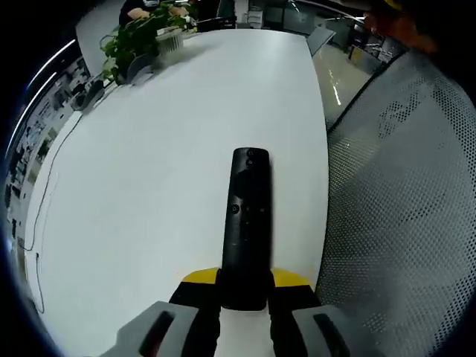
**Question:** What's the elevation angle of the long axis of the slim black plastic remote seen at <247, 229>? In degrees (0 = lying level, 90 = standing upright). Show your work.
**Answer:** Ends: upper <251, 147>; lower <242, 310>
Axis, lower to upper (right, down, forward): (0.08, -0.89, 0.46)
Up: (-0.06, -0.48, -0.88)
Result: 1 deg

